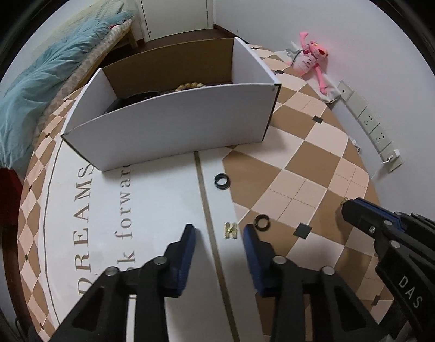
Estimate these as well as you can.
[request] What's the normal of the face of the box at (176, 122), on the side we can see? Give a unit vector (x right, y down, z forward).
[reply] (0.18, 0.88, -0.44)
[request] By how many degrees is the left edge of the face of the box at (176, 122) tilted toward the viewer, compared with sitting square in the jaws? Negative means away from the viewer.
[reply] 11
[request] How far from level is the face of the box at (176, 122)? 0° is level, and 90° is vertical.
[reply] 89°.
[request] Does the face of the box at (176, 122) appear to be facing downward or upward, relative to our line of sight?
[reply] Down.
